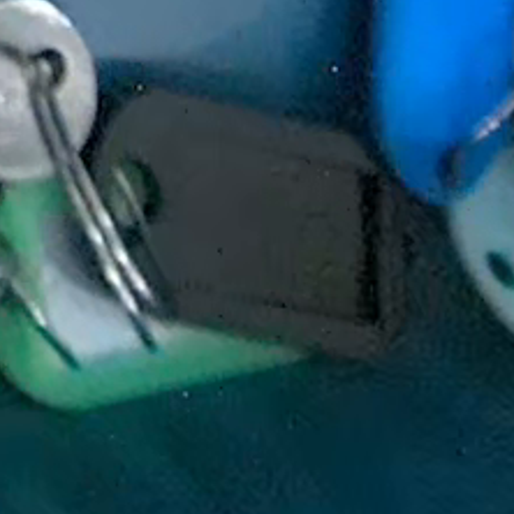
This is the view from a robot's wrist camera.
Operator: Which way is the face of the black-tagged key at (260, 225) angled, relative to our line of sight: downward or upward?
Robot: Down.
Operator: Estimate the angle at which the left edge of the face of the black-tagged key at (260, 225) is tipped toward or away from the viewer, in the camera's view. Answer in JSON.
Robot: {"direction": "toward", "degrees": 45}
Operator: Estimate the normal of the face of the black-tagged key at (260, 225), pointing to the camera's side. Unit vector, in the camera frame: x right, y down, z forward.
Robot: (0.68, 0.24, -0.69)
